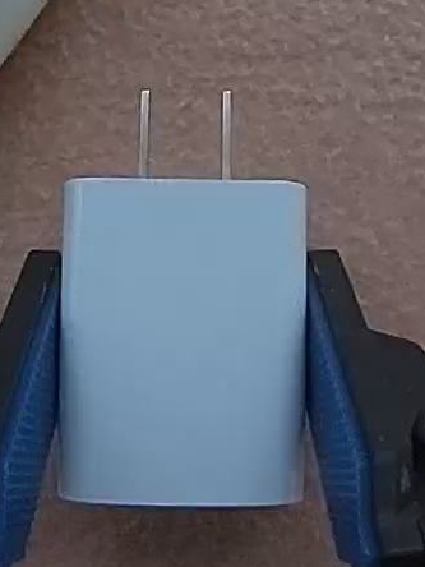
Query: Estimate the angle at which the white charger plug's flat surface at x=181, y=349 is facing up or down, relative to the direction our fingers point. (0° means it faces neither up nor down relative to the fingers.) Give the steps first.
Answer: Normal (right, down, forward): (0.04, -0.07, -1.00)
Fingers: (-0.04, -0.50, 0.86)
Result: 34° up.
